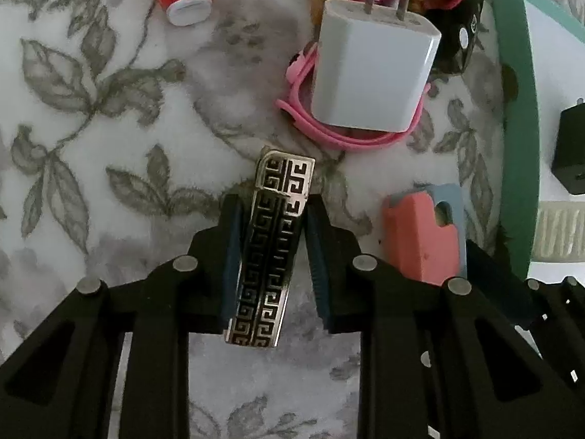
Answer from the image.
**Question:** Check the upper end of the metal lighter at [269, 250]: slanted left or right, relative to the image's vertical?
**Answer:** Right

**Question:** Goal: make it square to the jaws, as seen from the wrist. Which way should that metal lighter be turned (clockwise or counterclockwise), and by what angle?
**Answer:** Turn it 10° counterclockwise

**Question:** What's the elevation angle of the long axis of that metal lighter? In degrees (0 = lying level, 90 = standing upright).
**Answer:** 4°

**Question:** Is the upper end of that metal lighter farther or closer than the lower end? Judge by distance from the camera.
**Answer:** Closer

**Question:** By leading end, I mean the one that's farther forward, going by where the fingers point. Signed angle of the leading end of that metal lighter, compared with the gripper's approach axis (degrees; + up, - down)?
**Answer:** 68

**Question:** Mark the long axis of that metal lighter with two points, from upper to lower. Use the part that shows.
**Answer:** [286, 151] and [251, 348]

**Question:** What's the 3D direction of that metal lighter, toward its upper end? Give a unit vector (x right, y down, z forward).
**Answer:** [0.16, -0.97, -0.16]

